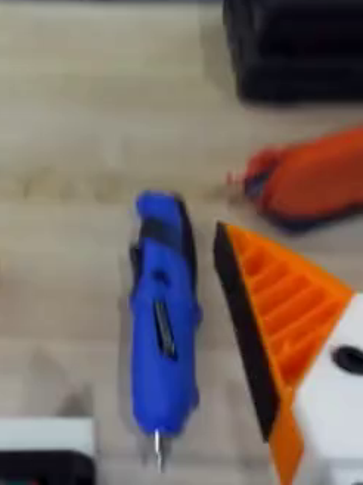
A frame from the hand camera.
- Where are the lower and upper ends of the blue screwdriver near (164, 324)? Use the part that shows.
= (163, 469) and (165, 192)
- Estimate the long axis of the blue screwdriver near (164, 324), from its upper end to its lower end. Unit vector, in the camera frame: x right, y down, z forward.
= x=0.01, y=0.86, z=-0.52
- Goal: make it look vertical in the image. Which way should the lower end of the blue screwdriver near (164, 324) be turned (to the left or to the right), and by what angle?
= turn it to the right by 1°
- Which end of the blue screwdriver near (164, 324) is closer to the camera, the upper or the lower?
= the lower end
